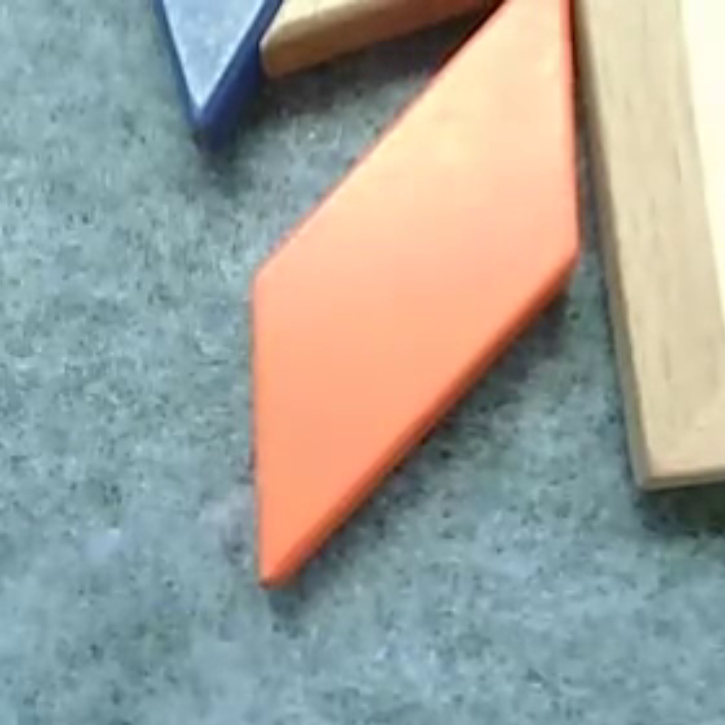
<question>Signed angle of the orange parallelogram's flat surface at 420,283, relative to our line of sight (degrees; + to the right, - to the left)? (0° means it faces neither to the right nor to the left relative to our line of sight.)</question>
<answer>0</answer>
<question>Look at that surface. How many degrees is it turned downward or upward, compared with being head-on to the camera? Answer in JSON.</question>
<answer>{"direction": "up", "degrees": 20}</answer>
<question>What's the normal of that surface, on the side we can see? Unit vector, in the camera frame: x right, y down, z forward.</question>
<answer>[-0.05, -0.28, -0.96]</answer>
